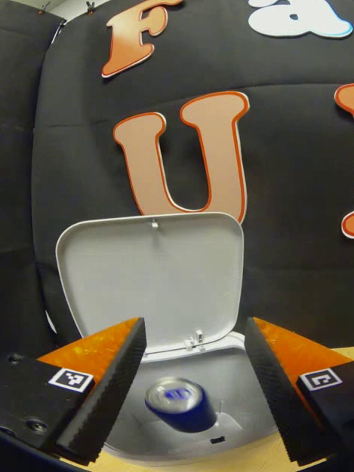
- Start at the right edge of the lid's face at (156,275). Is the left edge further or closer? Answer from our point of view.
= closer
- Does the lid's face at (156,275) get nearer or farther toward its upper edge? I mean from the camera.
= nearer
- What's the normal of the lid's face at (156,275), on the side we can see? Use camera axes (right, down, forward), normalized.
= x=0.35, y=0.28, z=-0.90
